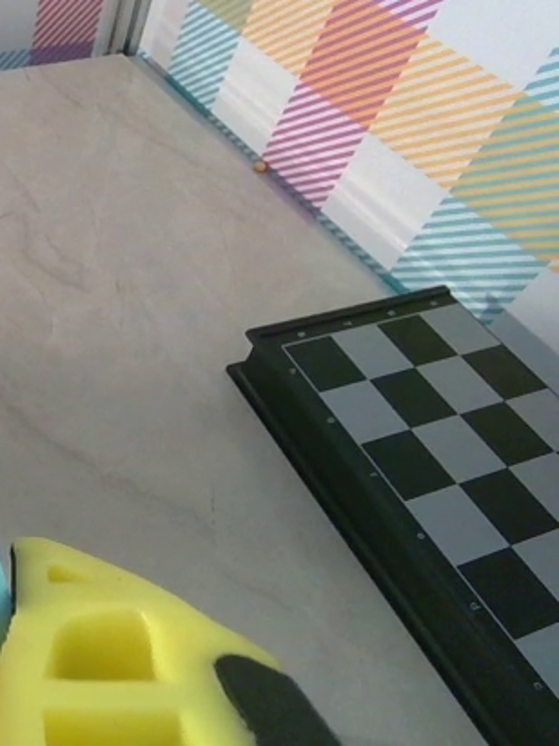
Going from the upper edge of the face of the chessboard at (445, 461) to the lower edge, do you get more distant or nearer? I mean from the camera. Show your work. Normal (right, down, forward): (0.37, -0.61, -0.70)
Result: nearer
